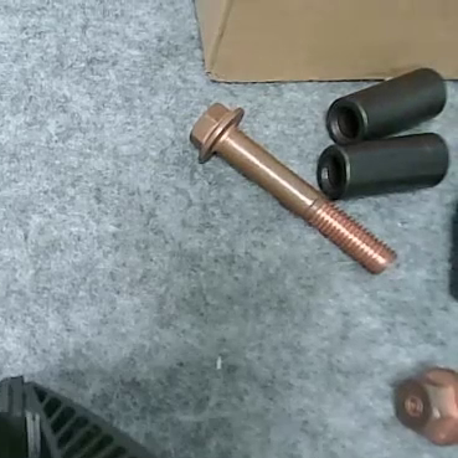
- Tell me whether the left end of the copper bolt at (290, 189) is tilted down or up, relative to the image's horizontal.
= up
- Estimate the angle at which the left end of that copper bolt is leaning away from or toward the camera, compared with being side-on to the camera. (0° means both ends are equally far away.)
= 4° away from the camera
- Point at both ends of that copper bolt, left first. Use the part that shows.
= (199, 118) and (388, 265)
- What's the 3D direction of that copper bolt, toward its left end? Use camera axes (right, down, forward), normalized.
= x=-0.75, y=-0.65, z=0.10
